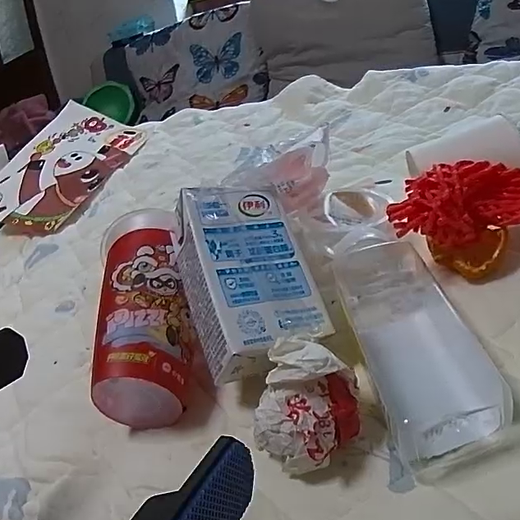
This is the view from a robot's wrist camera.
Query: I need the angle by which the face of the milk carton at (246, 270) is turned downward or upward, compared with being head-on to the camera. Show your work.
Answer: Normal (right, down, forward): x=0.31, y=-0.57, z=-0.76
Result: Upward by 35°.
